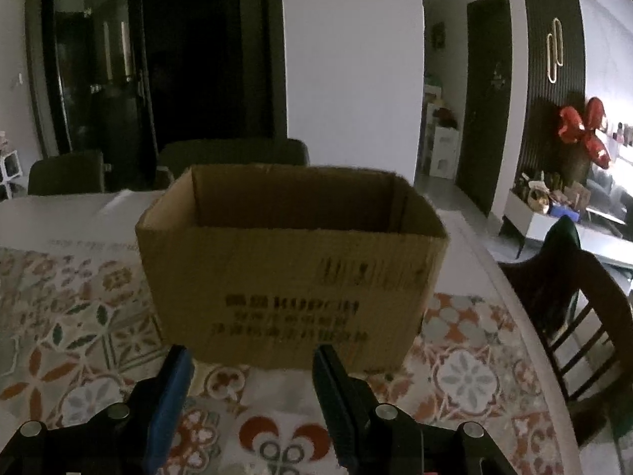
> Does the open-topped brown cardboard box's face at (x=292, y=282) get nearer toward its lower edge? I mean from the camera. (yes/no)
no
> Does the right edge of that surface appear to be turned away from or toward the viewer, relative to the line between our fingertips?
toward
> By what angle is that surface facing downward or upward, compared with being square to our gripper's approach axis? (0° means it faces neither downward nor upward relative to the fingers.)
22° down
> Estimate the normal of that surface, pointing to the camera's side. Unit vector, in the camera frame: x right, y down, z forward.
x=0.02, y=0.51, z=-0.86
